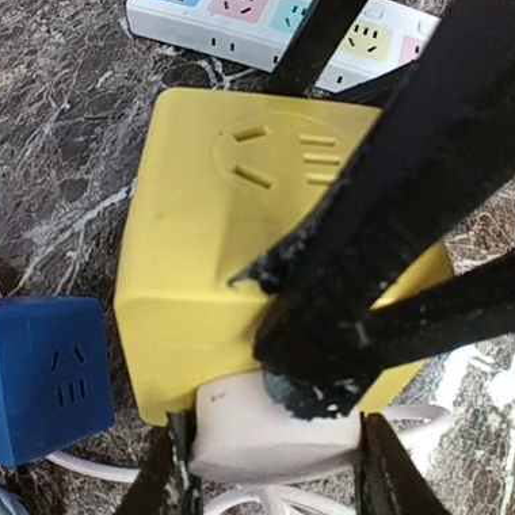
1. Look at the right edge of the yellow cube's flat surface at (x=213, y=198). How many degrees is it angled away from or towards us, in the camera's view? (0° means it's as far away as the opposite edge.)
away by 6 deg
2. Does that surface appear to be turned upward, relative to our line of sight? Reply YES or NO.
YES
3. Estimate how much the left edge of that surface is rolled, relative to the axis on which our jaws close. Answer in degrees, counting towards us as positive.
11
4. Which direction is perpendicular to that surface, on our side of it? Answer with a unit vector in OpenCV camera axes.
x=0.13, y=-0.64, z=-0.76
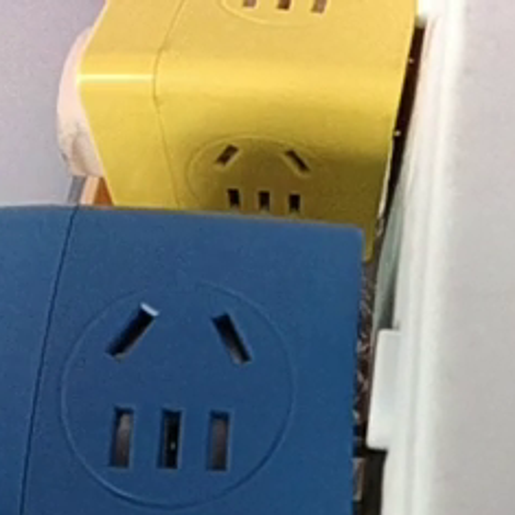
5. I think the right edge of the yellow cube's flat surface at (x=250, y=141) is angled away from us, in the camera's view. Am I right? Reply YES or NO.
NO
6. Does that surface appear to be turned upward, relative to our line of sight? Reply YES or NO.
NO
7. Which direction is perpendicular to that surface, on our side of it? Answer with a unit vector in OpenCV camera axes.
x=-0.21, y=0.77, z=-0.60
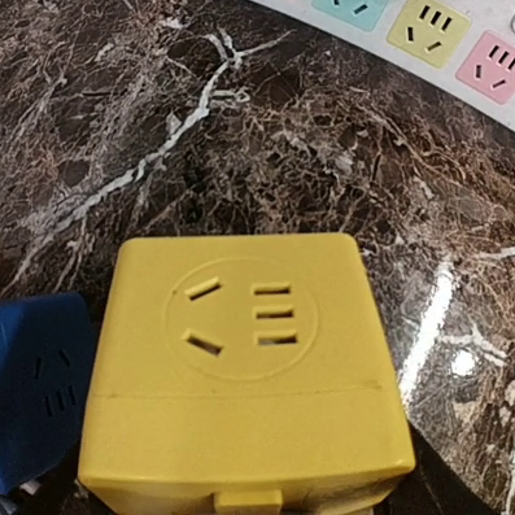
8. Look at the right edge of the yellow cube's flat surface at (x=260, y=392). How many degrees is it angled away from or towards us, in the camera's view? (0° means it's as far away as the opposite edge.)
away by 2 deg
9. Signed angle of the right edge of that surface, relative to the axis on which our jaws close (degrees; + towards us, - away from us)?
-2
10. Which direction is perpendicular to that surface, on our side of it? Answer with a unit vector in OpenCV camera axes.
x=0.02, y=-0.71, z=-0.70
